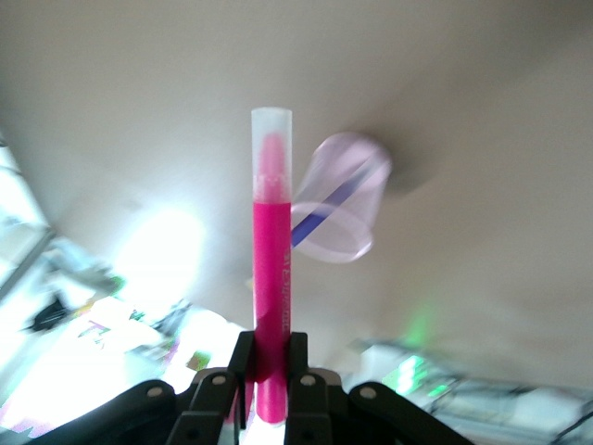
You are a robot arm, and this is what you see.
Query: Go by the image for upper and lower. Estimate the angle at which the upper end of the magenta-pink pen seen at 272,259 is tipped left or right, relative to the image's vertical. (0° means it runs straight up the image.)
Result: 0 degrees
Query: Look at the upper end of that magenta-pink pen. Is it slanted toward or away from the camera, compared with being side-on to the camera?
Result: Toward the camera
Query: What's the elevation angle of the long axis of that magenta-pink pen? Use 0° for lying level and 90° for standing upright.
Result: 48 degrees
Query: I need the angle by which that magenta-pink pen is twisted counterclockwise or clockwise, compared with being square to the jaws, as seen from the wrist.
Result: Clockwise by 1 degree
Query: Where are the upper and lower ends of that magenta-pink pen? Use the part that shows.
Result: 272,108 and 272,423
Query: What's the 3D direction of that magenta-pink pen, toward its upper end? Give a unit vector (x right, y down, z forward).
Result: [0.01, -0.99, -0.11]
